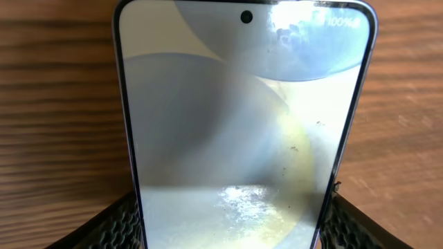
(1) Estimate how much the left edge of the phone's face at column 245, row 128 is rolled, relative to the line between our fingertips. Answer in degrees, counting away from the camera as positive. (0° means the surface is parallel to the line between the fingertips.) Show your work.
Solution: Normal (right, down, forward): x=-0.01, y=0.38, z=-0.92
Line between the fingertips: x=1.00, y=0.01, z=0.00
Result: 0
